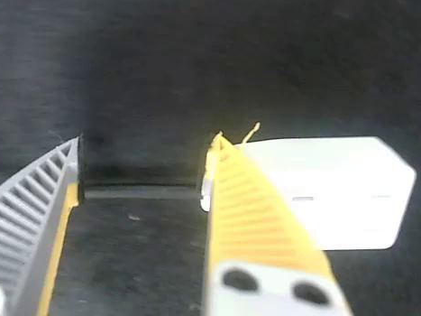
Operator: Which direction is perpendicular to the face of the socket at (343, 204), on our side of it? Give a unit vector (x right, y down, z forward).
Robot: x=0.26, y=0.52, z=-0.81
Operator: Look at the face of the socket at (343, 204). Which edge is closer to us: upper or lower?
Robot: Upper
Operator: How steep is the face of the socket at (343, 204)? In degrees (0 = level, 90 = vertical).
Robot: 2°
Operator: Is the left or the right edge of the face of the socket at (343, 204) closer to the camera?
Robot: Left
